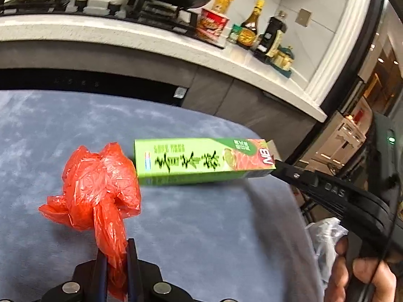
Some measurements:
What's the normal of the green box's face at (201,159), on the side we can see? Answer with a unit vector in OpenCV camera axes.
[0.23, -0.44, -0.87]
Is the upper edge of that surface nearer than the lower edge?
no
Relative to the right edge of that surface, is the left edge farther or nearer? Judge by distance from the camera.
nearer
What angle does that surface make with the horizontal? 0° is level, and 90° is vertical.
26°
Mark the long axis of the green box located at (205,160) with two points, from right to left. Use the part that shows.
(274,158) and (135,164)
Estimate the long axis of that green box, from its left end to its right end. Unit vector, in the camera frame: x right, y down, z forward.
[0.96, -0.05, 0.26]
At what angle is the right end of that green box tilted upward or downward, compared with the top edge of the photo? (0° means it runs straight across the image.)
up by 3°
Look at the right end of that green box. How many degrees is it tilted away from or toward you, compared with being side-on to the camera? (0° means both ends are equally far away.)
away by 18°
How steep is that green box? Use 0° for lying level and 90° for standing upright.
18°
